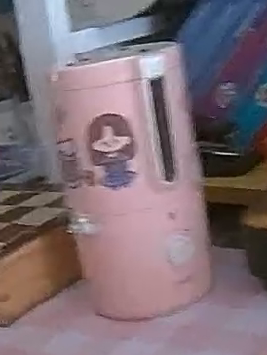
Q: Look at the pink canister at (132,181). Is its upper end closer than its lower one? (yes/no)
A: Yes
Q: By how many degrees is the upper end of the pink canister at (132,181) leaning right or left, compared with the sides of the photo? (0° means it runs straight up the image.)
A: Left by 10°
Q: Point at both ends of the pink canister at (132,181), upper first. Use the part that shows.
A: (110,48) and (158,315)
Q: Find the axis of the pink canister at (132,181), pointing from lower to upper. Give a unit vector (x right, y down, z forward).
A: (-0.19, -0.95, -0.25)
